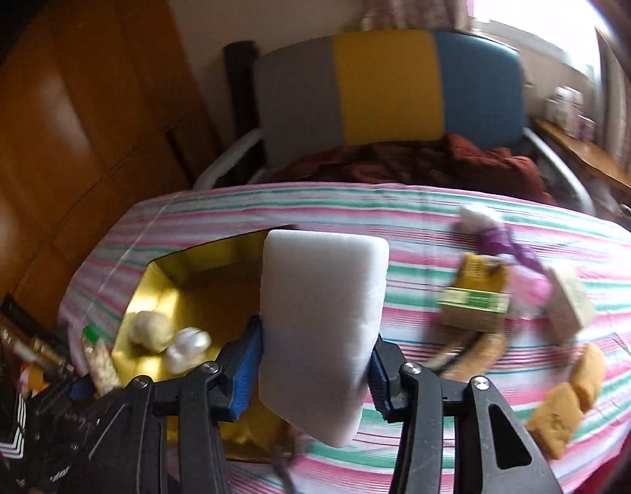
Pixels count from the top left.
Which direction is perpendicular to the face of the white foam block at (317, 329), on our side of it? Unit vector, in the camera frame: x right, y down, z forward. (-0.49, -0.07, -0.87)
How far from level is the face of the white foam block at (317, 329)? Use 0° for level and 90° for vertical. 42 degrees
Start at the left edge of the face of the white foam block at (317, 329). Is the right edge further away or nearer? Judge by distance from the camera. Nearer
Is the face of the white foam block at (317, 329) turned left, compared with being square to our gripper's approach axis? Yes
